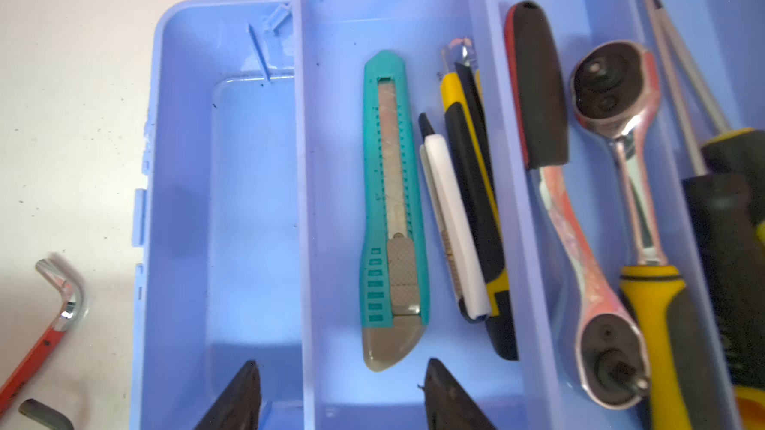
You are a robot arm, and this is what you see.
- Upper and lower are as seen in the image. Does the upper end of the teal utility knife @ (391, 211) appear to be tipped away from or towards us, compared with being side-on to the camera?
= Away
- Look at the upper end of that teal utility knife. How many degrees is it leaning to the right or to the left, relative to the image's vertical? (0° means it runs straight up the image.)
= 2 degrees left
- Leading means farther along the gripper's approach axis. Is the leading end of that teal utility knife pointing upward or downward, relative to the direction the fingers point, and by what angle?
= 50 degrees up
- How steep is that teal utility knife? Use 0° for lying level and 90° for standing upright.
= 3 degrees
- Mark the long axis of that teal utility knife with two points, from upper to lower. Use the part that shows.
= (385, 50) and (396, 372)
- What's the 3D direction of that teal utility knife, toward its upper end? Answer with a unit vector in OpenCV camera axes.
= (-0.03, -0.98, 0.21)
